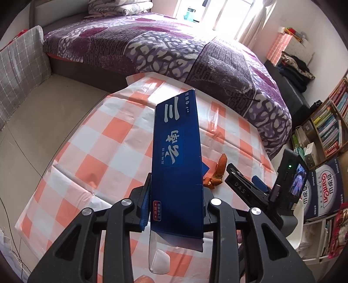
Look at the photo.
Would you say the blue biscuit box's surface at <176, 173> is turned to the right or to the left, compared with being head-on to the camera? to the left
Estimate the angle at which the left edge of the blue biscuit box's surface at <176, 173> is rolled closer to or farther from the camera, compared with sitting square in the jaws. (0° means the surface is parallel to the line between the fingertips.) 30 degrees farther from the camera
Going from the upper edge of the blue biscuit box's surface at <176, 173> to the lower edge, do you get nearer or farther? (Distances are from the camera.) nearer
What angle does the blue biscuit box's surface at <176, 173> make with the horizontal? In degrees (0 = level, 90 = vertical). 44 degrees
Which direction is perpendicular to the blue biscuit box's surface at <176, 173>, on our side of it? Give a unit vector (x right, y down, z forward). [-0.48, -0.36, -0.80]
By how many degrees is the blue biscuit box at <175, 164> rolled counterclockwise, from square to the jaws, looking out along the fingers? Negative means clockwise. 1
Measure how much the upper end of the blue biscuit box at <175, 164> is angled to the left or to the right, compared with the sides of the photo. 1 degree to the left
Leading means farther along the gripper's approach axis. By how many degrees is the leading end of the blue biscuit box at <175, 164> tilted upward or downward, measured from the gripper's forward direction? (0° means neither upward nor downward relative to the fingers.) 51 degrees upward
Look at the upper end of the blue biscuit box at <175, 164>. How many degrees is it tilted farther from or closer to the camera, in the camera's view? 21 degrees farther from the camera
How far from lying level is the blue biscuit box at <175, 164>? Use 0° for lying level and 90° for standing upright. 5 degrees
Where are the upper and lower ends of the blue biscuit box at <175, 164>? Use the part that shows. <173, 89> and <176, 239>
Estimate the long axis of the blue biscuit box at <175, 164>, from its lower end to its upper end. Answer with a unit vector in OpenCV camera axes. [-0.02, -0.91, 0.42]
